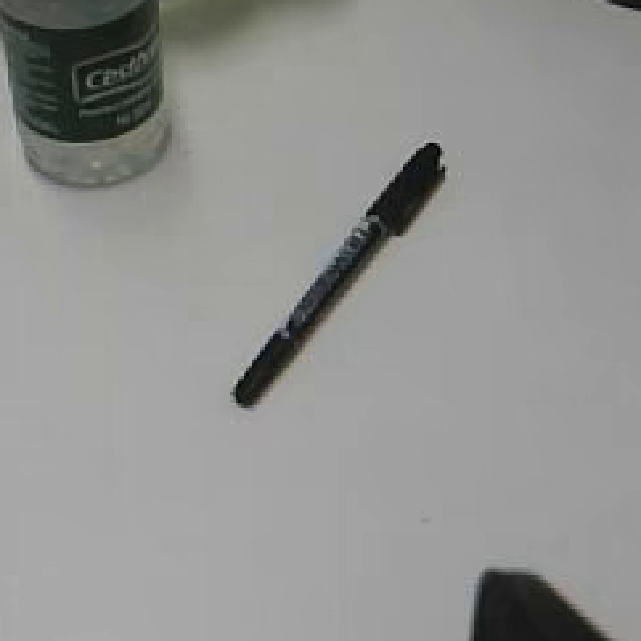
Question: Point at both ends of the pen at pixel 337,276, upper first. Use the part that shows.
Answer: 442,149 and 236,401

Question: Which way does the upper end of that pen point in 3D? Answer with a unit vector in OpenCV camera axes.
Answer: x=0.52, y=-0.65, z=0.56

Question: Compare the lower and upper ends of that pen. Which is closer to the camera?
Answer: The lower end.

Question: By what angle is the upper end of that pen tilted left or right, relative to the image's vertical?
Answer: Right by 39 deg.

